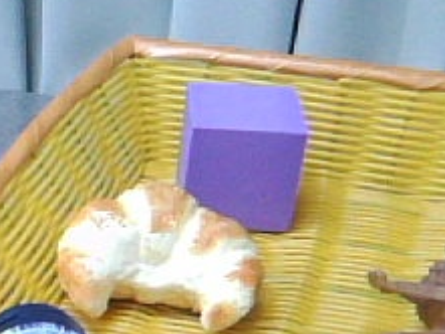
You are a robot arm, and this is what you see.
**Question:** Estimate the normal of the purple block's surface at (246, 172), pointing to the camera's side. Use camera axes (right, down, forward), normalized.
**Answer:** x=0.10, y=0.48, z=-0.87

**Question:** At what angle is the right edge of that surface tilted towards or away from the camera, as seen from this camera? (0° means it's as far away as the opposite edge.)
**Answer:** 8 deg away

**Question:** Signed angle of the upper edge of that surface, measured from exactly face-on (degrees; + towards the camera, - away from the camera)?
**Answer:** 29

